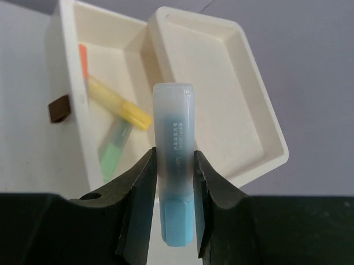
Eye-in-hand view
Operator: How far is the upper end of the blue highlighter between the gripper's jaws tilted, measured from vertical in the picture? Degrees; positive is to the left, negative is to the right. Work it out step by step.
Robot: Ends: upper (174, 83); lower (178, 246)
Result: 1
